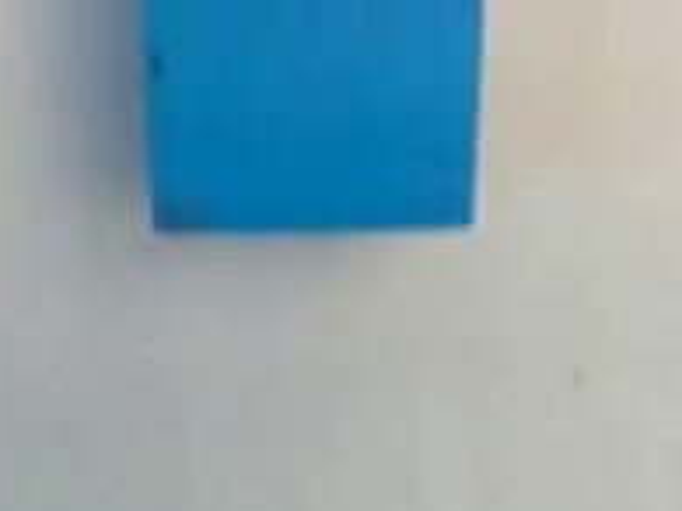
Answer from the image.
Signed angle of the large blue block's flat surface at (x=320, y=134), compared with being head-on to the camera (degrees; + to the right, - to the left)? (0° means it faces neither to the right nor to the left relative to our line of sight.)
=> 2
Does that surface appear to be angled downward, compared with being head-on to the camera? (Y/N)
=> Y
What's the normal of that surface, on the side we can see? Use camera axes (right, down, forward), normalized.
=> [0.03, 0.46, -0.89]
